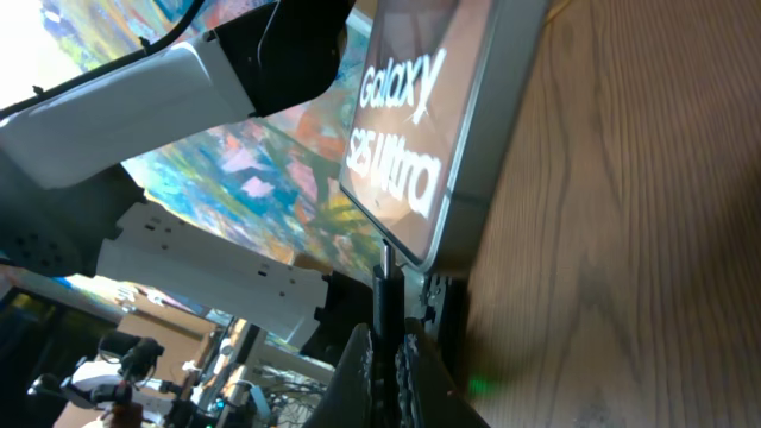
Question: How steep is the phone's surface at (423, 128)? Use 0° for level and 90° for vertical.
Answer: 17 degrees

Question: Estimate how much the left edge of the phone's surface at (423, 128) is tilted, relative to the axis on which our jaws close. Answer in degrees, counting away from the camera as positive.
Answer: 69

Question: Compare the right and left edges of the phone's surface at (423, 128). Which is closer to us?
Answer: the right edge

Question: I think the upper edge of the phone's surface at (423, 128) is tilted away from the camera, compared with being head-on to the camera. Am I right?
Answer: yes

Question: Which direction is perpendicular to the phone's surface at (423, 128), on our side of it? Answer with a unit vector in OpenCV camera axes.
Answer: (-0.93, -0.18, -0.32)

